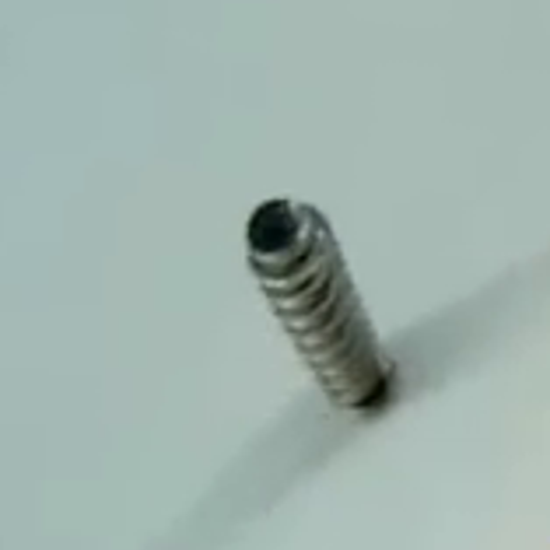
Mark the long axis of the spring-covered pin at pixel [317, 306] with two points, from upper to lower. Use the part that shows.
[267, 201] and [373, 408]

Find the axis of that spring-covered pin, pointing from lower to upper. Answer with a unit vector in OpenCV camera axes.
[-0.32, -0.57, -0.76]

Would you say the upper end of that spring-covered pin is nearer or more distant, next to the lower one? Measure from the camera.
Nearer.

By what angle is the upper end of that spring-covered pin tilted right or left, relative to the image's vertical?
Left by 27 degrees.

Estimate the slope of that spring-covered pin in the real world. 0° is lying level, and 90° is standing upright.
87 degrees.

